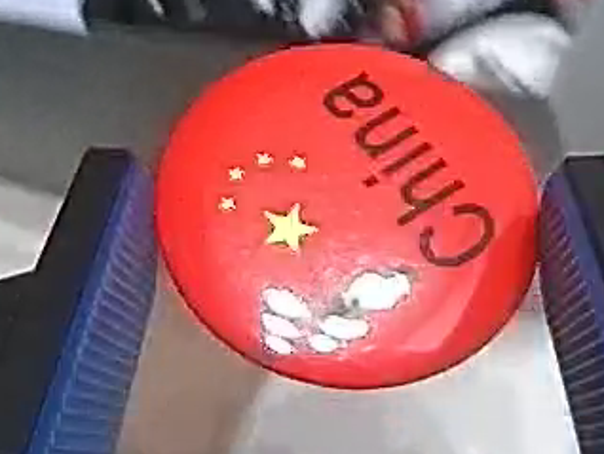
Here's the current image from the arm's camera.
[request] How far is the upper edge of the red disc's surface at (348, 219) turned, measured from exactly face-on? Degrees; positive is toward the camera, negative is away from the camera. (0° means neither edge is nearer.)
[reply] -23
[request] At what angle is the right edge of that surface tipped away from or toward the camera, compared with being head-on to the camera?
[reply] 5 degrees away
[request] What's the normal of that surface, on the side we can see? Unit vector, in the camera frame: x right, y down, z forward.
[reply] [0.04, -0.38, -0.92]
